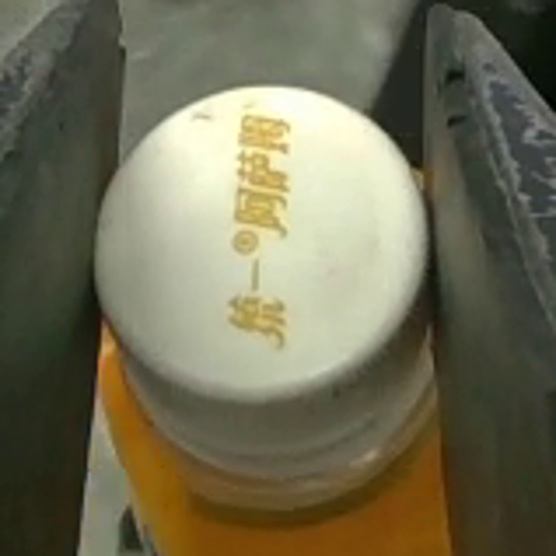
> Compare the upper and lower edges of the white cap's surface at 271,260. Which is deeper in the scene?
upper
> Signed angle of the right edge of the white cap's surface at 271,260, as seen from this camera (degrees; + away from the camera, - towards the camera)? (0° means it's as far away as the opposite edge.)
-5
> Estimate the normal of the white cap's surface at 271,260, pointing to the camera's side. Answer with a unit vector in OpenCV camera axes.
[-0.07, -0.35, -0.93]
